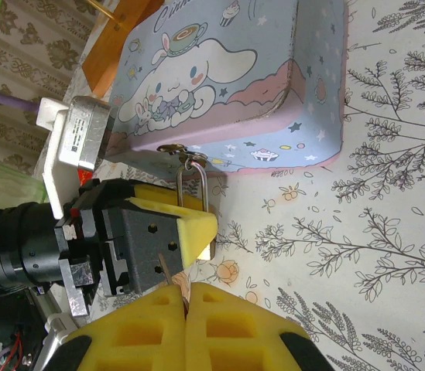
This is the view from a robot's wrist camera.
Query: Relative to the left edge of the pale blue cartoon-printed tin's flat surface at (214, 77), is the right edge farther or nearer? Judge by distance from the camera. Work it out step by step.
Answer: Normal (right, down, forward): (-0.63, -0.29, -0.72)
Result: nearer
